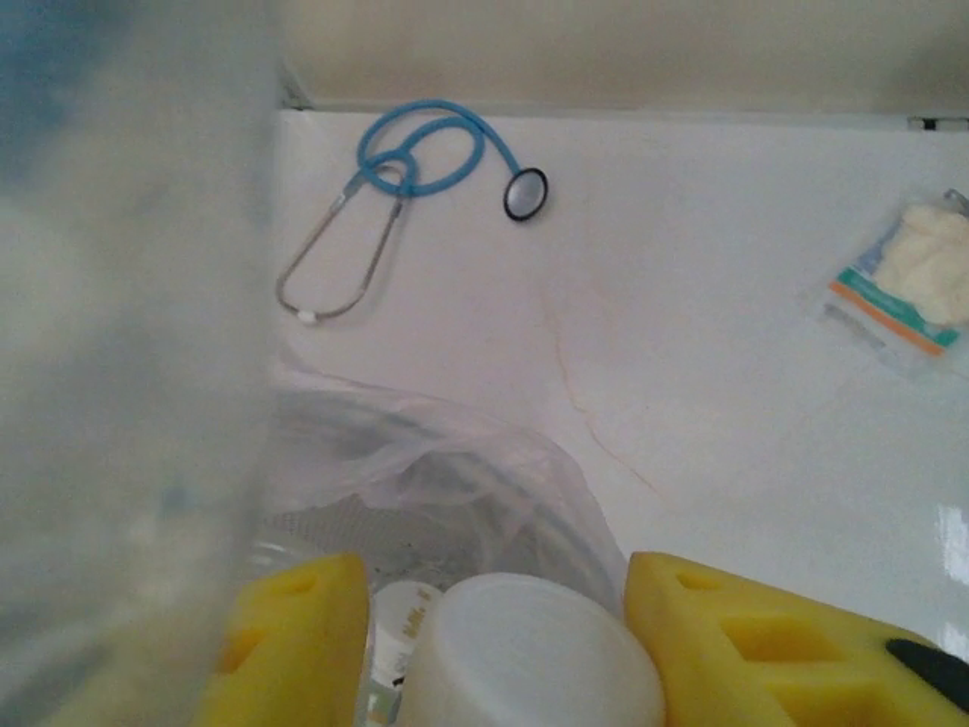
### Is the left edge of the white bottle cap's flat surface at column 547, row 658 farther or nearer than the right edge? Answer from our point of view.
Nearer.

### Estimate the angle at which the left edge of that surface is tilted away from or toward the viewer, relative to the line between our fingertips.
10 deg toward.

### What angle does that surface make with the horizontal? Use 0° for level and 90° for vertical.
51 deg.

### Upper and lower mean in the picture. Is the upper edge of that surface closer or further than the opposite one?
Further.

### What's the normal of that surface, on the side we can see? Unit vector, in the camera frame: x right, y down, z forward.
[0.16, -0.93, -0.34]

